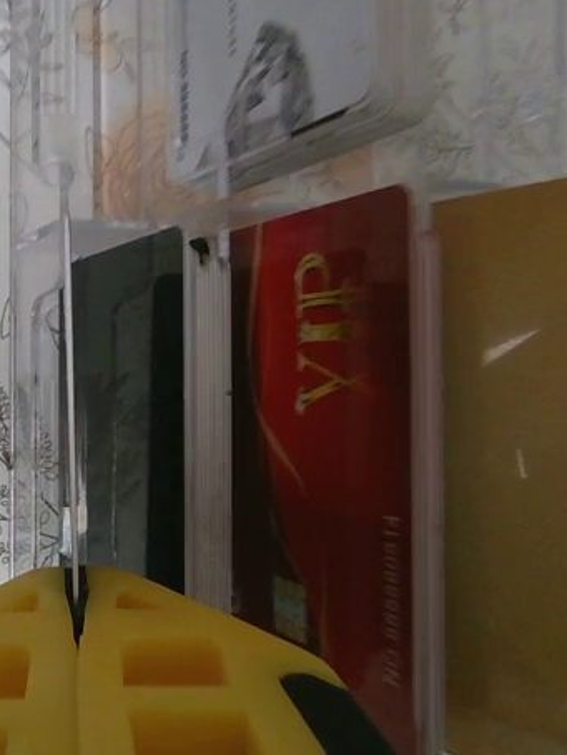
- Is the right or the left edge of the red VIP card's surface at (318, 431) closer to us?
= The right edge.
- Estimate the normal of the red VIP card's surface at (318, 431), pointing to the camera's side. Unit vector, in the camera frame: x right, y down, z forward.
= [-0.55, -0.03, -0.83]
